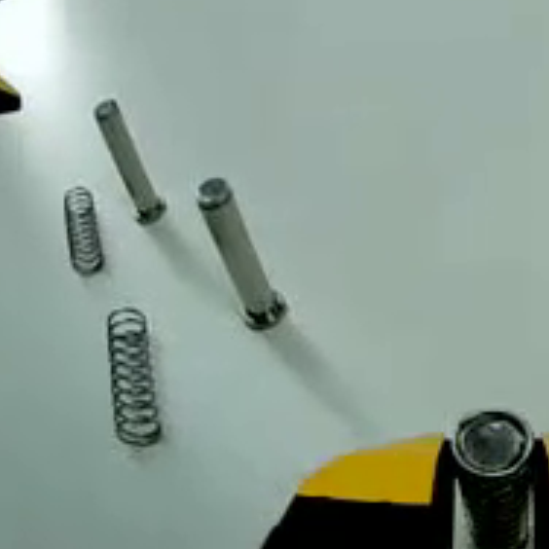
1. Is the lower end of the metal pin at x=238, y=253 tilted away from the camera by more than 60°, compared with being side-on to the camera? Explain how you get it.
Ends: lower x=271, y=326; upper x=208, y=179
Axis, upper to lower (right, down, forward): (0.27, 0.66, 0.70)
Result: no
